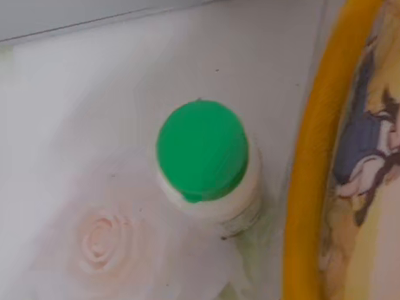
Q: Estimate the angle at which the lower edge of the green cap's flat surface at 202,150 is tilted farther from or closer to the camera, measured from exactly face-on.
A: 11 degrees closer
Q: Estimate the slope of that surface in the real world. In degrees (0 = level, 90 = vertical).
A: 5 degrees
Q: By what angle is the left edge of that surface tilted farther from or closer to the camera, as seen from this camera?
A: 3 degrees farther
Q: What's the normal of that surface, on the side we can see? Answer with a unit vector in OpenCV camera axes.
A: [-0.06, -0.19, -0.98]
